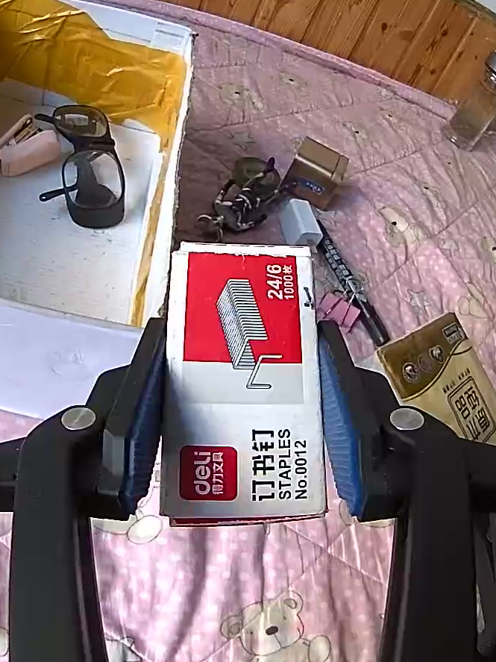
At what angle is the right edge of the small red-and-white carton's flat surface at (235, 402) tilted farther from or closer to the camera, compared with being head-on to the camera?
farther by 4 degrees
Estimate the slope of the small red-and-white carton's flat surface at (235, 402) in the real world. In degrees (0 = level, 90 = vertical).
22 degrees
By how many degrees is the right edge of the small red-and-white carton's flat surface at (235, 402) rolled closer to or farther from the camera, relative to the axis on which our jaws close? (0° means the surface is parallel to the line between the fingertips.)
farther by 3 degrees
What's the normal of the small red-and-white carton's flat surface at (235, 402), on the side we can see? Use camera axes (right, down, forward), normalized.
(0.09, -0.27, -0.96)
